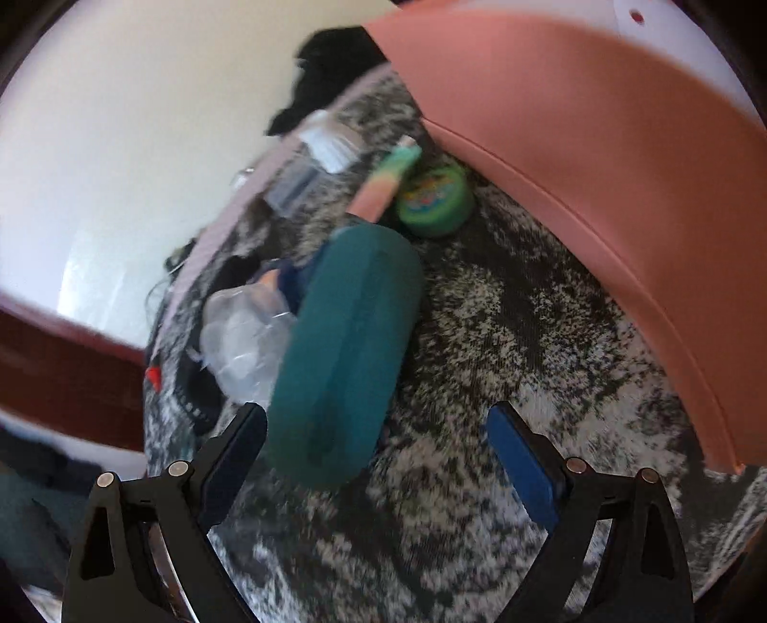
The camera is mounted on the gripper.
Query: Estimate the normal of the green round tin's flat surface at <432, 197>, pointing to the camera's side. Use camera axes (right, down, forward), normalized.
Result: (-0.53, -0.34, -0.78)
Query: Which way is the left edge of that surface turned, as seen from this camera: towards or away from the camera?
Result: Away from the camera
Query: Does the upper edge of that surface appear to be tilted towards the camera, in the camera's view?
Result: No
